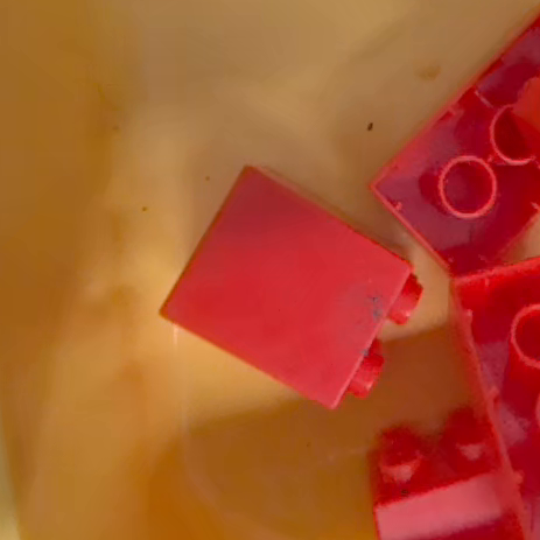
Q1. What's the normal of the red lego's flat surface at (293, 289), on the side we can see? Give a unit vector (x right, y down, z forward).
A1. [-0.11, 0.10, -0.99]

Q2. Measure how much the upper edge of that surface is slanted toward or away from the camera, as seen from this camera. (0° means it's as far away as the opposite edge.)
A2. 7° toward

